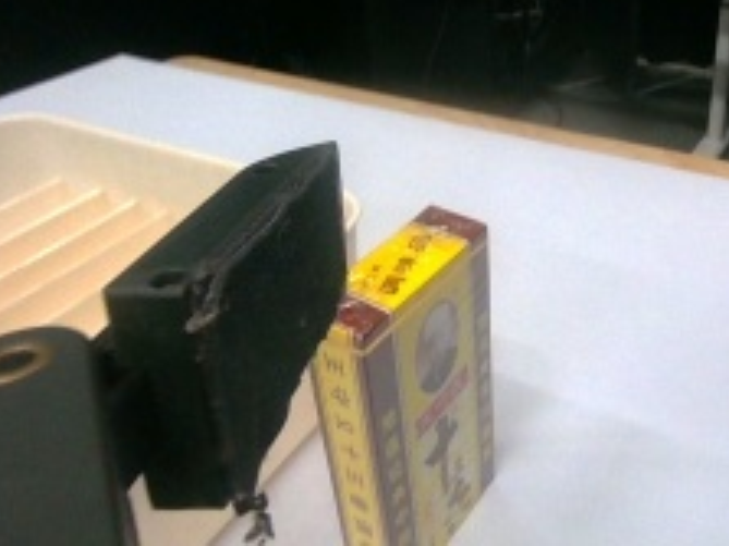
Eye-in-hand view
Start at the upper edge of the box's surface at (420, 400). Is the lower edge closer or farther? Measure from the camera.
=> Farther.
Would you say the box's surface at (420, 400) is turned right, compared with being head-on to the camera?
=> Yes.
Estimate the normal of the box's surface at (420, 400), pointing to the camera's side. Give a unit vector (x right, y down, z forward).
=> [0.71, 0.35, -0.60]
